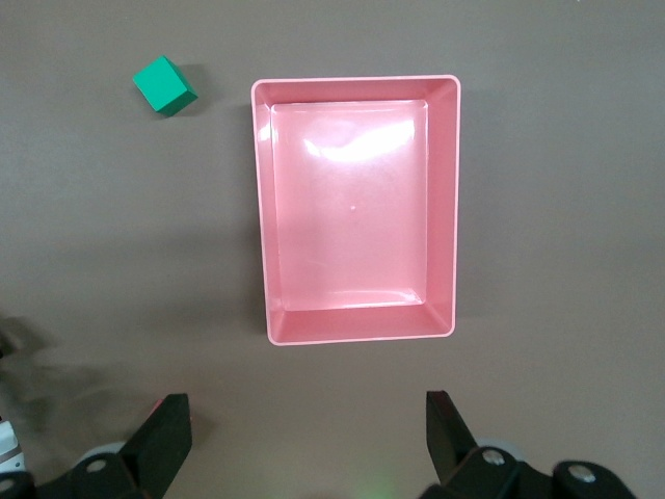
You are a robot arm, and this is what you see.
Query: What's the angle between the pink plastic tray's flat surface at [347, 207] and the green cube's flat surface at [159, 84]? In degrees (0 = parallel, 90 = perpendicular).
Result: 1 degree
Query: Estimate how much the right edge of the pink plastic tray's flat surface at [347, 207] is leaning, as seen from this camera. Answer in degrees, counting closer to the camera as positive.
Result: -4
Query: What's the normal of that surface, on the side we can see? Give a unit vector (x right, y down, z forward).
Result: x=0.03, y=0.21, z=-0.98
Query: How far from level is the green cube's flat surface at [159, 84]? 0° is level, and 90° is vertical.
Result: 2 degrees
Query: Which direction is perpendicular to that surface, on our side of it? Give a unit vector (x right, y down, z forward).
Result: x=0.02, y=0.23, z=-0.97
